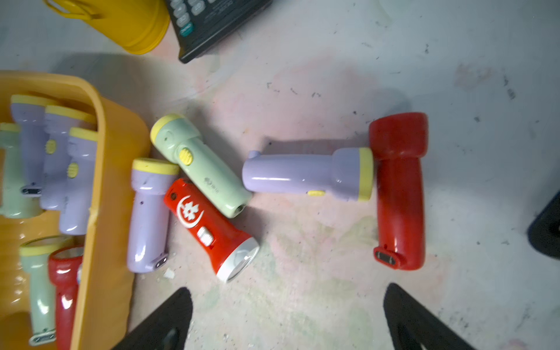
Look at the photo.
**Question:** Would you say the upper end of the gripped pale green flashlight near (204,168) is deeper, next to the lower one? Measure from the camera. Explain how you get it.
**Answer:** Ends: upper (159,118); lower (241,210)
Axis, lower to upper (right, down, forward): x=-0.71, y=-0.69, z=0.14
Result: yes

